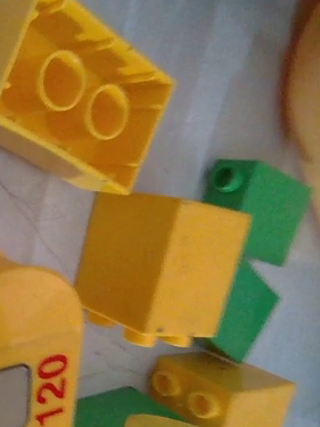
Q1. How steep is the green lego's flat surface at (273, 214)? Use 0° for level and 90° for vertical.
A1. 1 degree

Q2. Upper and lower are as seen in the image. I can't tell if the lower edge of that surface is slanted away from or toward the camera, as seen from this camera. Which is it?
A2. Away from the camera

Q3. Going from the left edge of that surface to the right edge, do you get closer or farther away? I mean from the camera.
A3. Farther away

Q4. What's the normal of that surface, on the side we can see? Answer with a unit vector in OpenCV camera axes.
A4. [0.75, 0.15, -0.64]

